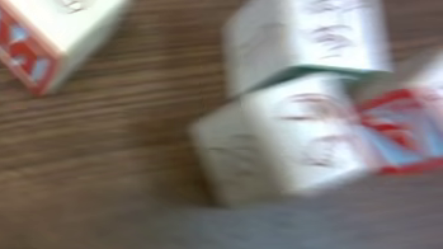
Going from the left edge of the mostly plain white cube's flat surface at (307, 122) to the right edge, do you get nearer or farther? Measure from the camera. farther
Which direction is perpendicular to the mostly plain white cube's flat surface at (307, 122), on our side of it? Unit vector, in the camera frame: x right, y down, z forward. [0.41, -0.30, -0.86]
